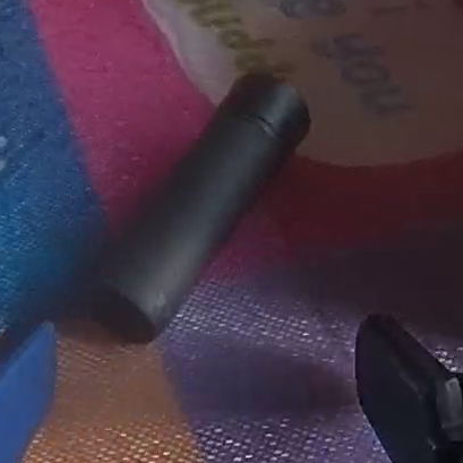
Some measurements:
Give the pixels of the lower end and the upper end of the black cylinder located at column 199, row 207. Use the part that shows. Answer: column 103, row 326 and column 294, row 88
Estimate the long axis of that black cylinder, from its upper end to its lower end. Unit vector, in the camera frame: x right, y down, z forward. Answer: (-0.49, 0.66, -0.56)
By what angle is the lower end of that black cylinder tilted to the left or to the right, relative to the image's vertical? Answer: left by 39°
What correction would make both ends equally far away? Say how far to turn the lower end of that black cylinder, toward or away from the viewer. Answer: turn it away from the viewer by 36°
